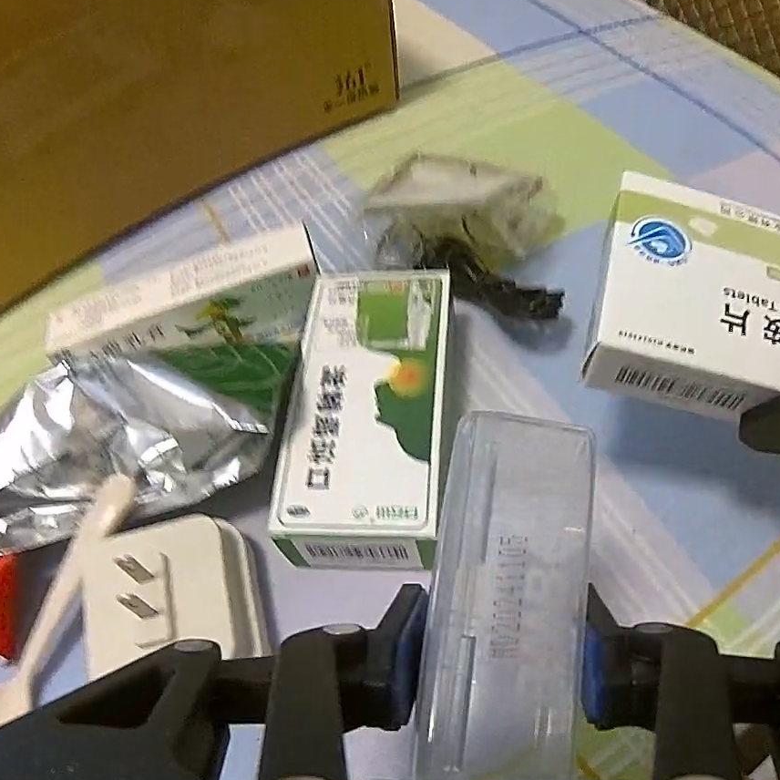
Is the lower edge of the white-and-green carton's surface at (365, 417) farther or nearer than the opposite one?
Nearer
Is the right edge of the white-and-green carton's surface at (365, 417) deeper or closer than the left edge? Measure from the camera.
Closer
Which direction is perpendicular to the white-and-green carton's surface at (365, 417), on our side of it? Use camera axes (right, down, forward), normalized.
x=-0.12, y=-0.56, z=-0.82
